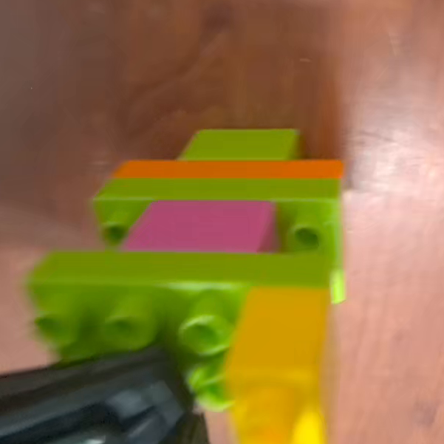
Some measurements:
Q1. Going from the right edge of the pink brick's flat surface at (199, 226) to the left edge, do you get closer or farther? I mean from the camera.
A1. farther

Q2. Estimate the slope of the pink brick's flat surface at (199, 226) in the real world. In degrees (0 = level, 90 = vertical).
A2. 88°

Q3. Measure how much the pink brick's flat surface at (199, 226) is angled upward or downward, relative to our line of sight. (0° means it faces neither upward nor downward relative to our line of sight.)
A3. 58° up

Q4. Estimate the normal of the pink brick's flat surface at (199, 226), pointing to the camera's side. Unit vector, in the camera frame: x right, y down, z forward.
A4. x=-0.13, y=-0.84, z=-0.53

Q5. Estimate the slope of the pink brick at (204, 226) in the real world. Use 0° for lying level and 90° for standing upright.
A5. 3°

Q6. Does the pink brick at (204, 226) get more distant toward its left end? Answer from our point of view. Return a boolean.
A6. true

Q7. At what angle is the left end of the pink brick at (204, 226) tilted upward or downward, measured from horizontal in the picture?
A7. 0°

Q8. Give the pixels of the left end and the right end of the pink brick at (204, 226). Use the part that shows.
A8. (123, 227) and (278, 226)

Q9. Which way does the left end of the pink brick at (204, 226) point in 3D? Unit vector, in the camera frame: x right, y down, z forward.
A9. x=-0.97, y=-0.01, z=0.26

